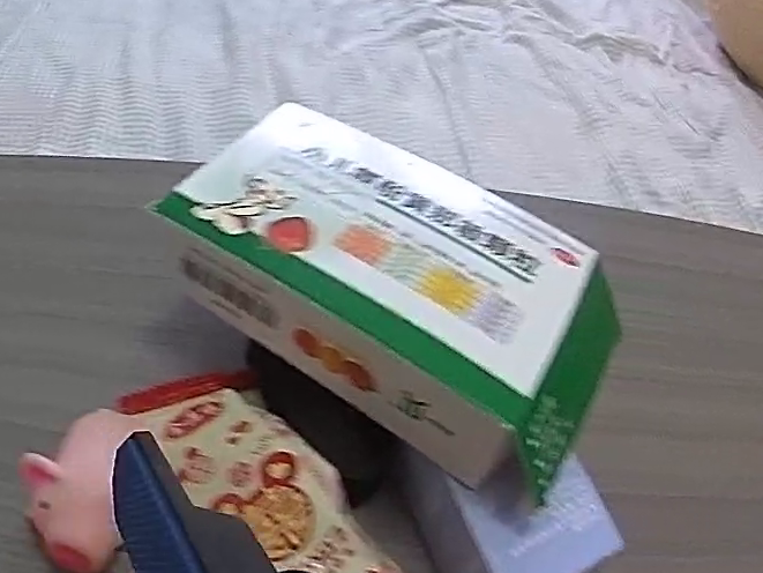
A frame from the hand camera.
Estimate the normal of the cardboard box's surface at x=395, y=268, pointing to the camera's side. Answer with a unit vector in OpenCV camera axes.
x=0.16, y=-0.69, z=-0.70

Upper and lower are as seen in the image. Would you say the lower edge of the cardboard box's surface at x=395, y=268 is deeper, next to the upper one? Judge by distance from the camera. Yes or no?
no

